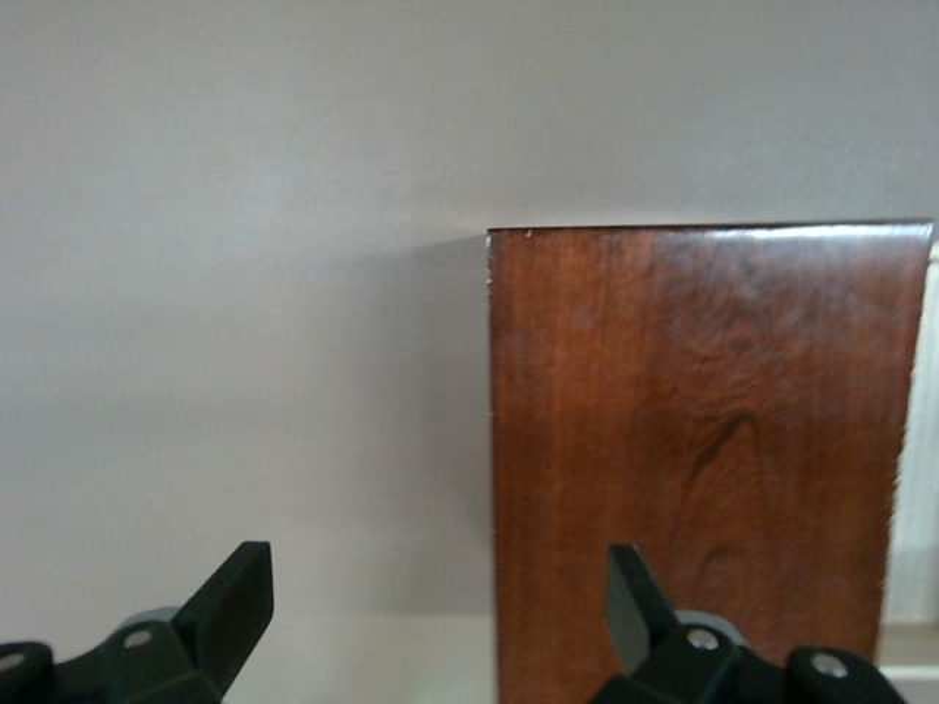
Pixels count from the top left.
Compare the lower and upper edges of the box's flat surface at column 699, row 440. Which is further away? The lower edge
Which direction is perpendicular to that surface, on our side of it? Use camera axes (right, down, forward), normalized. [-0.05, 0.18, -0.98]
